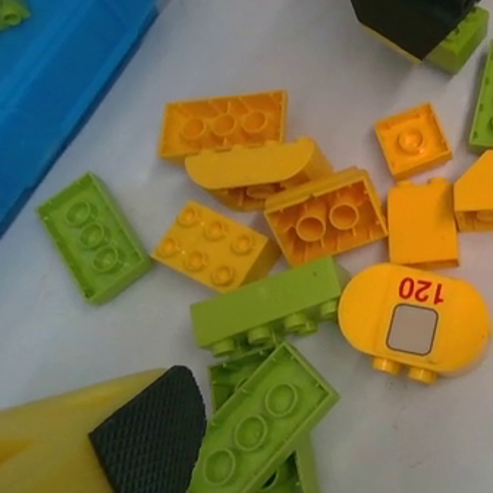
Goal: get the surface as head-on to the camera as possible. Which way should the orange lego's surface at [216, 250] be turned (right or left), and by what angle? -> turn it right by 28°
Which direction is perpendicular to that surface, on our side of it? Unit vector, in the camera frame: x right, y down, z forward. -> (-0.41, -0.30, -0.86)
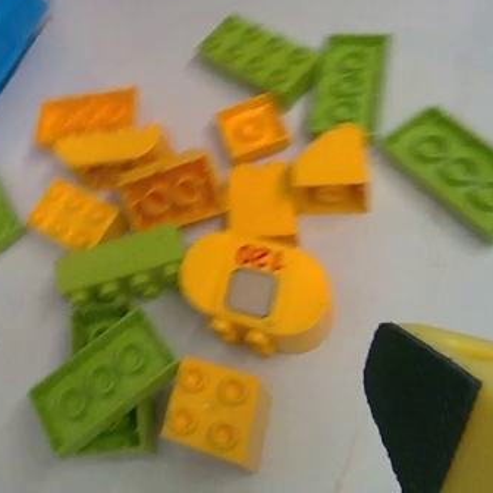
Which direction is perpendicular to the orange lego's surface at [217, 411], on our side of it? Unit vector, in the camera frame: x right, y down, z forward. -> (-0.12, -0.31, -0.94)
